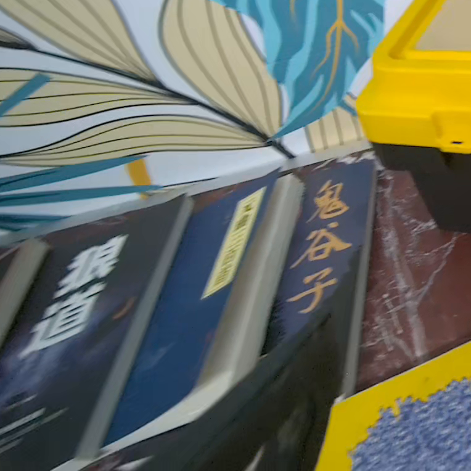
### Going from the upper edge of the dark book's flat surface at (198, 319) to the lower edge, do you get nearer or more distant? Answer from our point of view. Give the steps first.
Normal (right, down, forward): [-0.75, -0.51, -0.42]
Result: nearer

